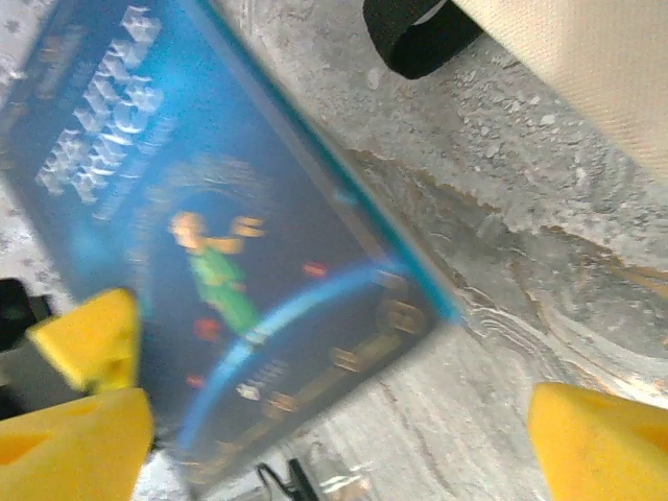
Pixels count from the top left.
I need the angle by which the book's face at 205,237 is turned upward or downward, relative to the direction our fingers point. Up by 18°.
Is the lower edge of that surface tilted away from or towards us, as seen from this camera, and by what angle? Away by 8°.
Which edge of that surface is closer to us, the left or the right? Right.
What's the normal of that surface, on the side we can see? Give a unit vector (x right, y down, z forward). (-0.48, 0.13, -0.87)
